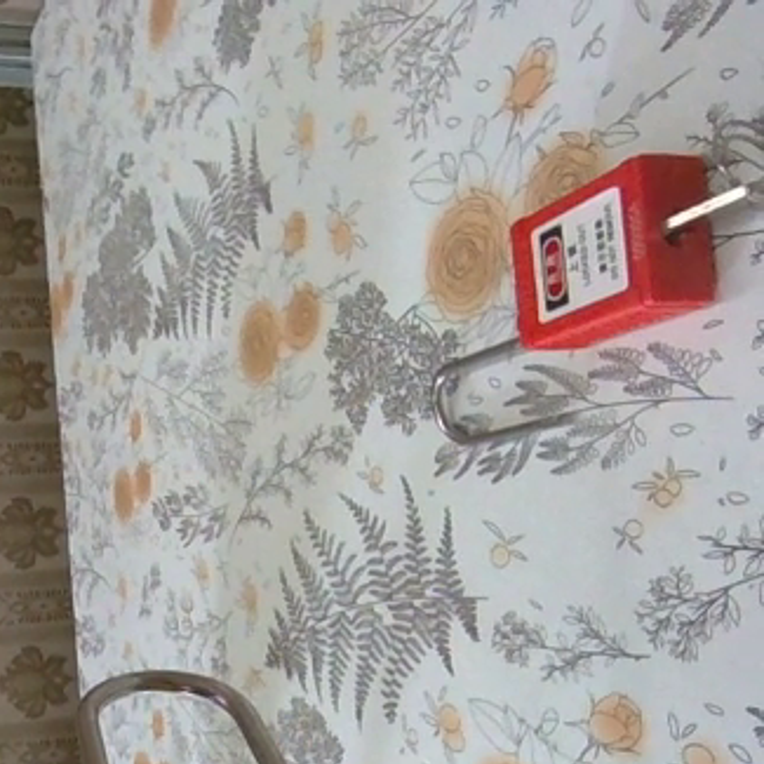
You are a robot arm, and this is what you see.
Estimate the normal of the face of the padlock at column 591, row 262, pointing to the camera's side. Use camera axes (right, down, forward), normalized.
x=-0.82, y=-0.01, z=-0.57
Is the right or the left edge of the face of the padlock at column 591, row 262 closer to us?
the right edge
